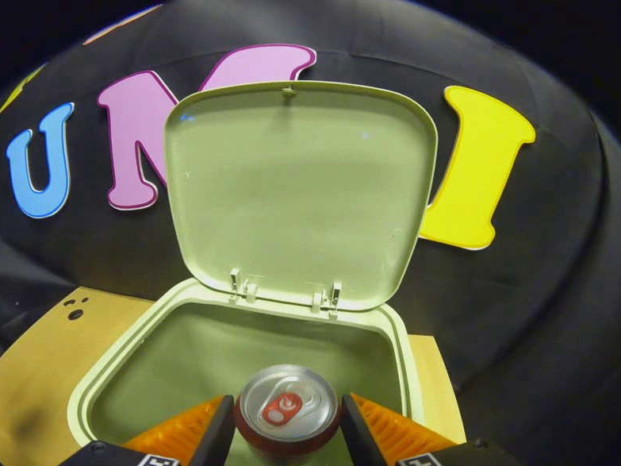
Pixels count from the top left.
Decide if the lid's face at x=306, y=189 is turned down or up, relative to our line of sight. down
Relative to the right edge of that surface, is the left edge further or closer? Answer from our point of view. further
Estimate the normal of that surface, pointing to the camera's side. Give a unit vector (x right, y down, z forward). [-0.16, 0.38, -0.91]
